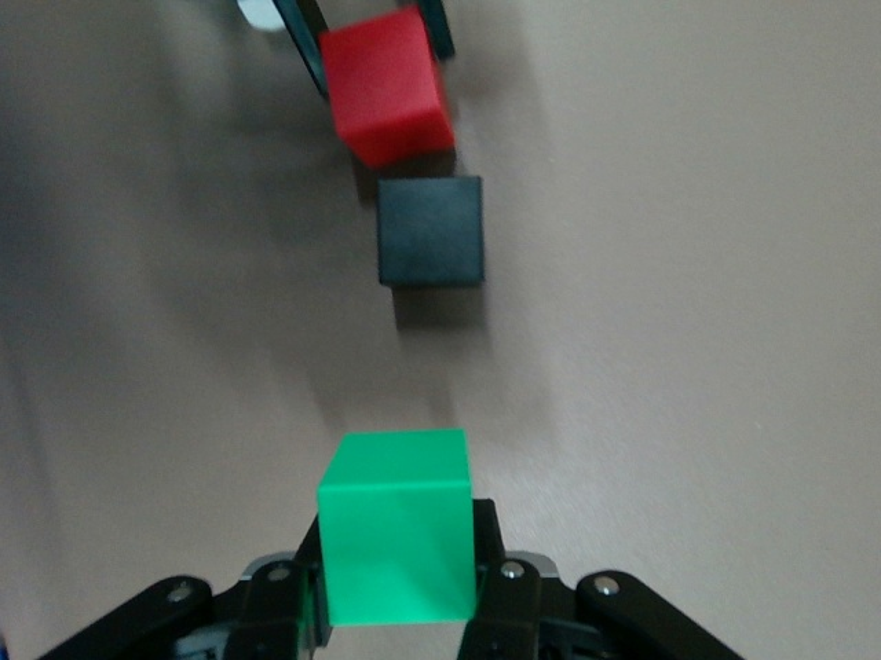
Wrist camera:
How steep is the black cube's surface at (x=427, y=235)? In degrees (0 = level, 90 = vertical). 3 degrees
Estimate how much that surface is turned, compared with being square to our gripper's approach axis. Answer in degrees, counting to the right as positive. -4
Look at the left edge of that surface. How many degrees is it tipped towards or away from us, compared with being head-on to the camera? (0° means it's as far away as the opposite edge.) away by 5 degrees
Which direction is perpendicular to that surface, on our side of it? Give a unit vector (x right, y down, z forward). [-0.07, 0.06, -1.00]
